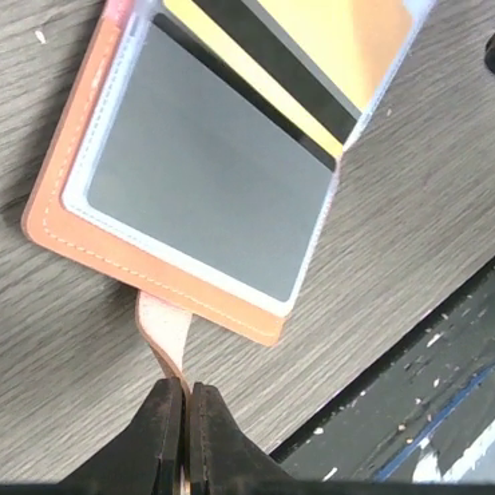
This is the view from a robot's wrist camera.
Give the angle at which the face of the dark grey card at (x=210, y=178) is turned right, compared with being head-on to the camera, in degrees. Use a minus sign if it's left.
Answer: 39
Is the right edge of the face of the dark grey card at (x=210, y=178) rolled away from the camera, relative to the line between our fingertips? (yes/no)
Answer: yes
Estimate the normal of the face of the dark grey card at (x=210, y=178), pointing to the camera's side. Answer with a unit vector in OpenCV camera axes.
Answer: x=0.68, y=0.16, z=-0.72
